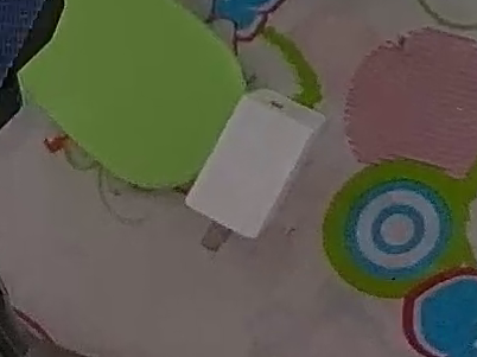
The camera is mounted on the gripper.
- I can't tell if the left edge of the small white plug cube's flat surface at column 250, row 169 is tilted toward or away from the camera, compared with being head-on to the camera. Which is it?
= Away from the camera
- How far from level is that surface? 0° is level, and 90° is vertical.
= 4°
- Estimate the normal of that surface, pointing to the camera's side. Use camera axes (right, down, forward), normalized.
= x=-0.26, y=0.14, z=-0.95
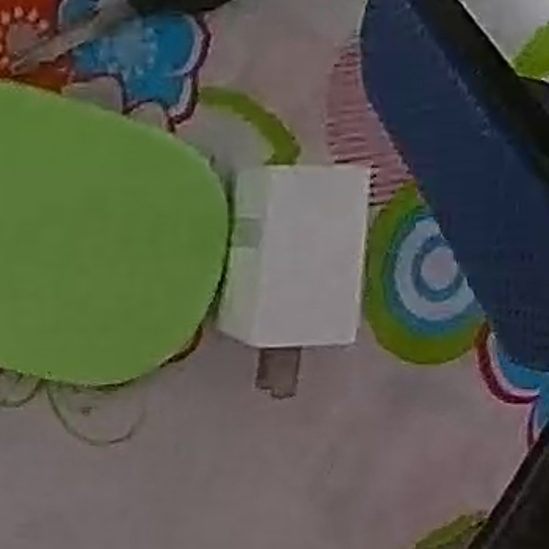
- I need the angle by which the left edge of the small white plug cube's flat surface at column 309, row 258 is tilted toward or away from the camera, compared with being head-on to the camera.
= 19° toward the camera
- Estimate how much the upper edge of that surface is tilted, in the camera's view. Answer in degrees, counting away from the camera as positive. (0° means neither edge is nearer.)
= -2
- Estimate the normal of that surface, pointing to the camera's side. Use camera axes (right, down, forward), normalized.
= x=0.30, y=0.06, z=-0.95
